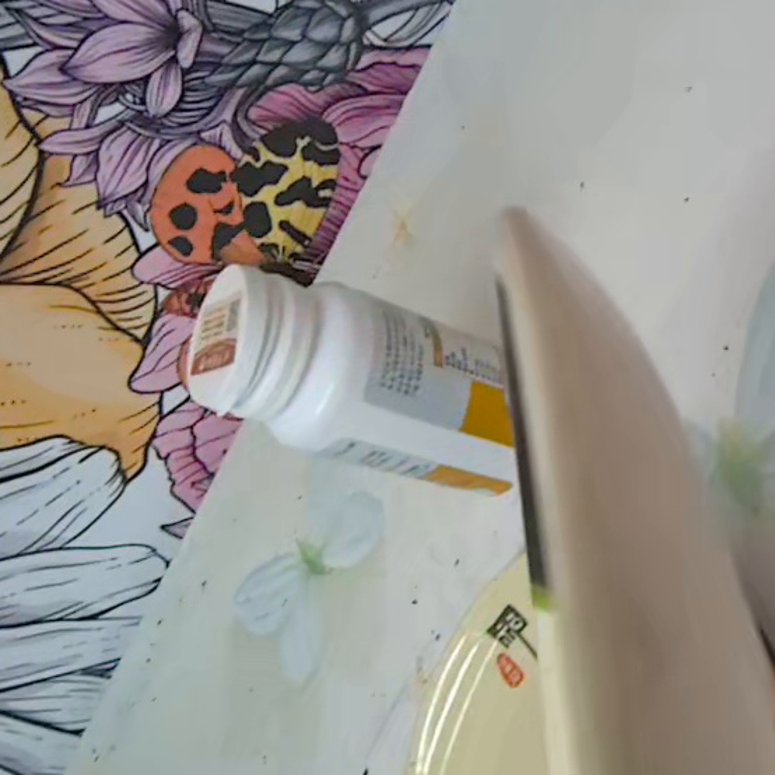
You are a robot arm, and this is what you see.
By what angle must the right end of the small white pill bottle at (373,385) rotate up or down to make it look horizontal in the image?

Turn it 19 deg up.

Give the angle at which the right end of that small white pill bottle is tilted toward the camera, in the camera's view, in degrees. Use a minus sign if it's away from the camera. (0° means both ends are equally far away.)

-21

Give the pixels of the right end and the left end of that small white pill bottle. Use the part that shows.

(529,439) and (194,324)

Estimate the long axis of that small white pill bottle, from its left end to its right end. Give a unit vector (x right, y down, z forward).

(0.88, 0.30, 0.37)

